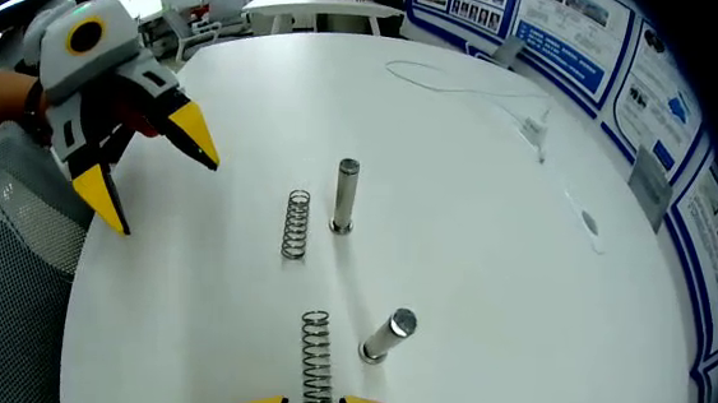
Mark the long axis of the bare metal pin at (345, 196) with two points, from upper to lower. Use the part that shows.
(350, 158) and (339, 234)
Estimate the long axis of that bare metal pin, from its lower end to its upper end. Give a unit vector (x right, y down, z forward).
(0.14, -0.66, -0.73)
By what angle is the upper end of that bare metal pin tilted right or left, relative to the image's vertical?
8 degrees right
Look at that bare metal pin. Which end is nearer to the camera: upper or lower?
upper
